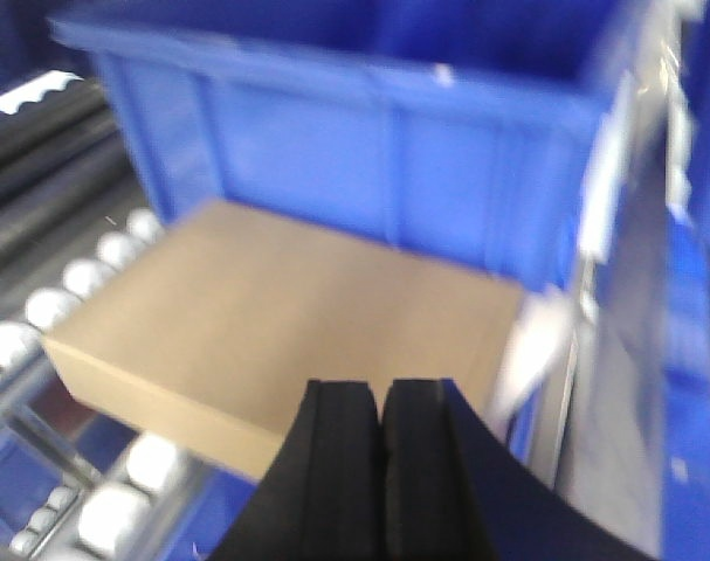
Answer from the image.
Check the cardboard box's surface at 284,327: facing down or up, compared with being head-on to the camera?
up
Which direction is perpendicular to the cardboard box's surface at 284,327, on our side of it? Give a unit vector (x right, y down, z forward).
x=-0.03, y=-0.75, z=-0.66
